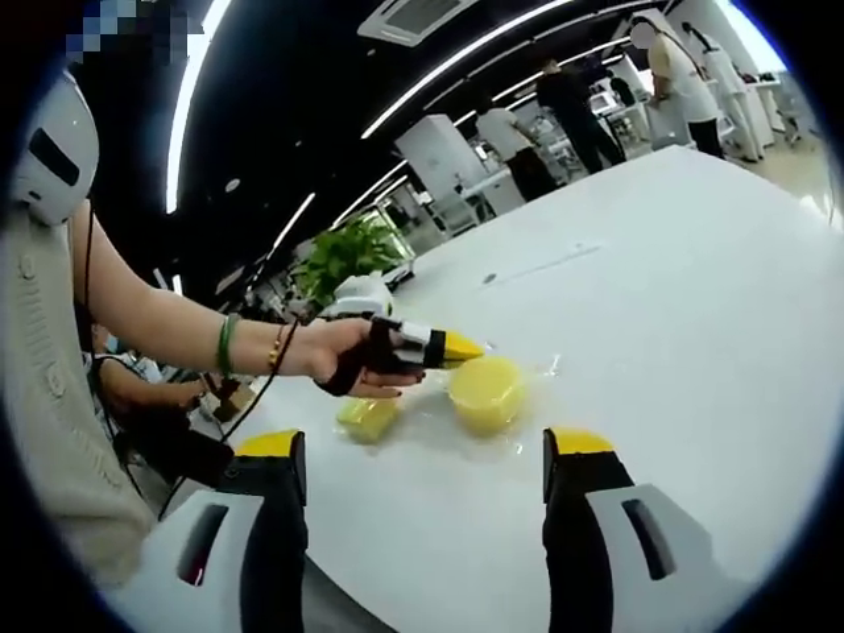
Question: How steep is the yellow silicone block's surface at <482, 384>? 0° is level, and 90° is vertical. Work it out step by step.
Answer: Normal (right, down, forward): x=-0.45, y=-0.76, z=-0.46
Up: x=-0.56, y=-0.76, z=-0.33
Result: 10 deg

